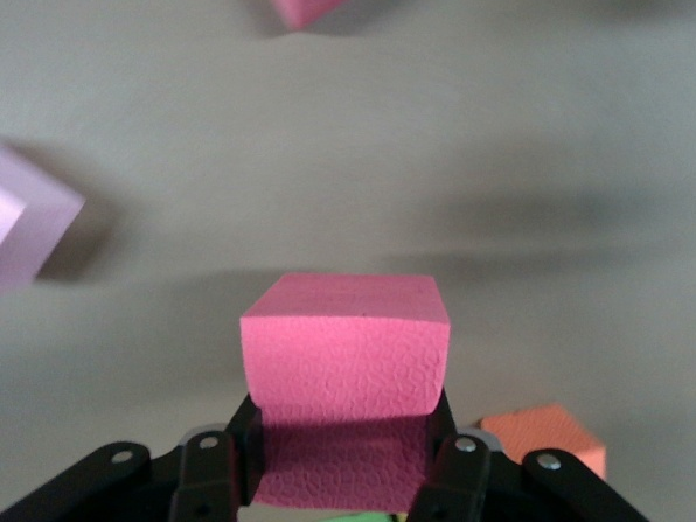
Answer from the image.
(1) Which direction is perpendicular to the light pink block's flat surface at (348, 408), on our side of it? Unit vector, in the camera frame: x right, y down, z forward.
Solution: (-0.10, 0.23, -0.97)
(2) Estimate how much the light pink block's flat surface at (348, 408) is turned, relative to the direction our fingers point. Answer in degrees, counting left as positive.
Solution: 2
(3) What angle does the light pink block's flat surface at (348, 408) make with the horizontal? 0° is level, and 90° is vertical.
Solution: 12 degrees
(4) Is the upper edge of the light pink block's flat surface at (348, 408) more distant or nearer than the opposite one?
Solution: nearer
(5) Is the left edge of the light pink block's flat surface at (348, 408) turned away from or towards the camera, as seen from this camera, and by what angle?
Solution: 7 degrees away
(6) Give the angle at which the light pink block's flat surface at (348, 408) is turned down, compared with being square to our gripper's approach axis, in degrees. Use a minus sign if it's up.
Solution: 6
